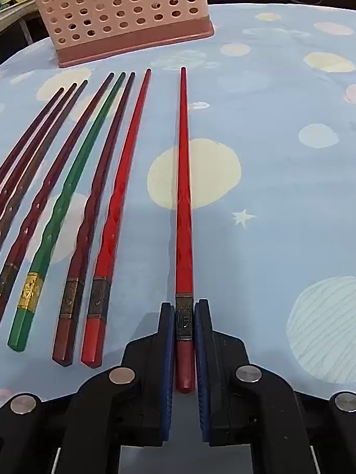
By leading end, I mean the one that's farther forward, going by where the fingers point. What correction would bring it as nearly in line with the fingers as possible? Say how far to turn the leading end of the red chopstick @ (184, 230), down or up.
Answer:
Turn it 38° down.
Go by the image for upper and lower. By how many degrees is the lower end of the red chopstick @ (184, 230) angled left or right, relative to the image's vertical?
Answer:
0°.
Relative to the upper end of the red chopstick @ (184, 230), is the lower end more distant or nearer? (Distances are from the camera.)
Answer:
Nearer.
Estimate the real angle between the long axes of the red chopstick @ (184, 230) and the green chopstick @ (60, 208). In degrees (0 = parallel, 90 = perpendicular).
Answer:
7°.
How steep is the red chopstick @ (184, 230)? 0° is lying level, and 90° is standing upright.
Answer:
2°.
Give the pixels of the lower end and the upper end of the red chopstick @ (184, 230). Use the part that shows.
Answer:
(185, 393) and (183, 67)
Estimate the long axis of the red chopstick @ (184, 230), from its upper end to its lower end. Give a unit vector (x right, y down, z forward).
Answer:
[-0.01, 0.80, -0.60]
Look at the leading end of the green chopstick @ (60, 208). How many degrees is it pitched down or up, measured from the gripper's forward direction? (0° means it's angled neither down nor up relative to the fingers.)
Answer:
41° up.
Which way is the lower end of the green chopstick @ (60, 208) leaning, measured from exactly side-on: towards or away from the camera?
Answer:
Towards.
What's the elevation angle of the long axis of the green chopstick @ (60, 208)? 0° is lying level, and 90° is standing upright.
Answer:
0°.
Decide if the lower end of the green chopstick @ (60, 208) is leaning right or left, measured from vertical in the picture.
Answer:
Left.
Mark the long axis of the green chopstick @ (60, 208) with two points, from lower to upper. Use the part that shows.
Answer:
(15, 350) and (124, 72)
